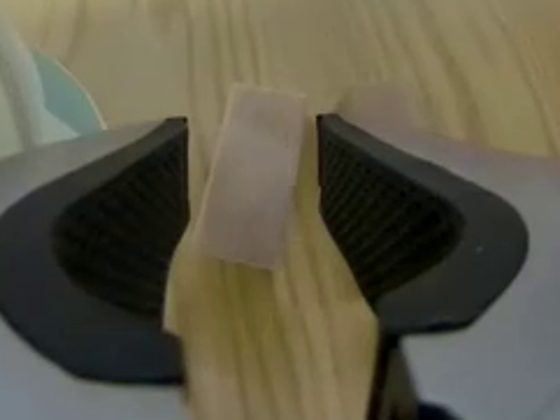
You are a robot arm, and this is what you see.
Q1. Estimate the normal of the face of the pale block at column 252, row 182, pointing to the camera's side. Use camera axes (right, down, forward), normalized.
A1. (0.02, 0.03, -1.00)

